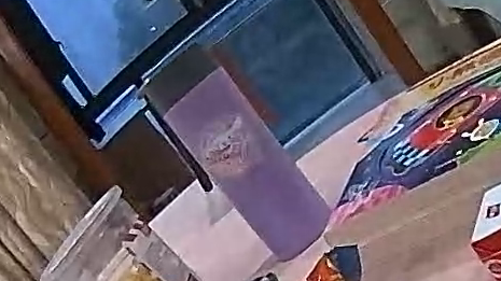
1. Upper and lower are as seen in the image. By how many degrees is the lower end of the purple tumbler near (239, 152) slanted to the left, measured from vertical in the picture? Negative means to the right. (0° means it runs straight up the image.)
-38
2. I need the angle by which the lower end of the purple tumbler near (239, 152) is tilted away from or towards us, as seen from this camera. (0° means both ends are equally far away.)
away from us by 5 deg
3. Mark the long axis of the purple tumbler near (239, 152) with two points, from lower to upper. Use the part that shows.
(312, 243) and (170, 59)
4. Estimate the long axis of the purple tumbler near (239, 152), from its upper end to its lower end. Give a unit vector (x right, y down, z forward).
[0.62, 0.78, 0.08]
